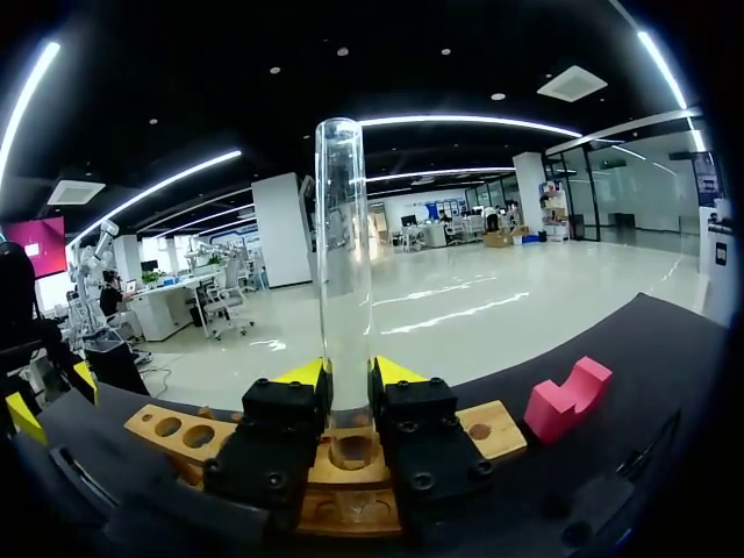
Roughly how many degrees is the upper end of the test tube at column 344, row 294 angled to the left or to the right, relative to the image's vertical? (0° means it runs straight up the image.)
2 degrees left

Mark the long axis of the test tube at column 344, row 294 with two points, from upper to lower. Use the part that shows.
column 339, row 118 and column 354, row 468

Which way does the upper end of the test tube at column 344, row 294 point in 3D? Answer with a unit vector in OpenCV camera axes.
(-0.04, -1.00, -0.01)

